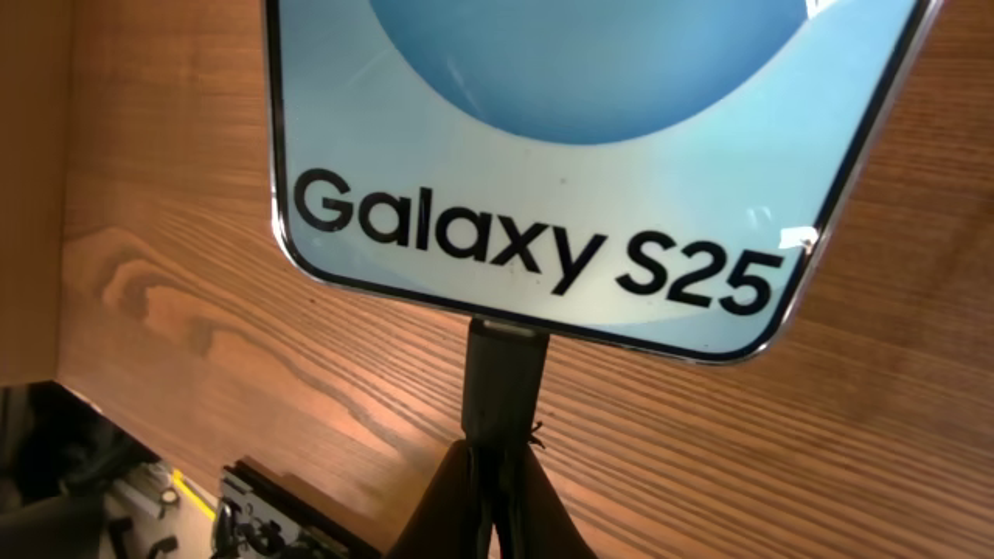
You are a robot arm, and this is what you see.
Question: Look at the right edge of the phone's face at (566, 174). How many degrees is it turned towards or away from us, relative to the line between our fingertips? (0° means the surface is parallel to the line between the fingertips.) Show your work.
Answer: Normal (right, down, forward): [-0.19, 0.35, -0.92]
Line between the fingertips: [1.00, 0.01, 0.00]
Result: 11° towards

